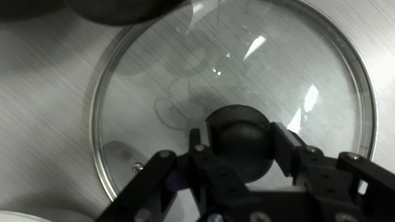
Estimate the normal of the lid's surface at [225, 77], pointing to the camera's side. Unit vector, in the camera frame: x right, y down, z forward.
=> (-0.04, 0.13, -0.99)
